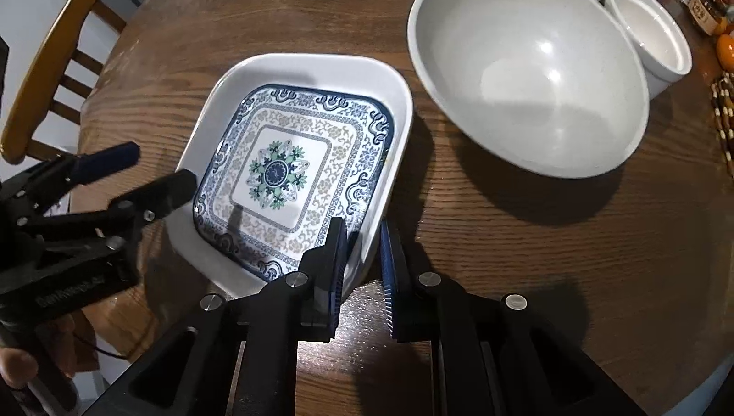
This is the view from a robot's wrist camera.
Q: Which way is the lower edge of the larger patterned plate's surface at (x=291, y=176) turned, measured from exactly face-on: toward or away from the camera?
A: toward
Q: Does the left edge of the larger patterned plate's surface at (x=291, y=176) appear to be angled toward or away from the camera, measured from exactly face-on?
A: away
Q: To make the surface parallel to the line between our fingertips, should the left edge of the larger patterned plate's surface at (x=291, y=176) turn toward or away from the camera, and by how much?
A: turn it toward the camera by 13 degrees
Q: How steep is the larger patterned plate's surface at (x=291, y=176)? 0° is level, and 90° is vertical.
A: 3 degrees
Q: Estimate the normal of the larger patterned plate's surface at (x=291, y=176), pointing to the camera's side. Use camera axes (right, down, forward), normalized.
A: x=-0.22, y=-0.16, z=-0.96
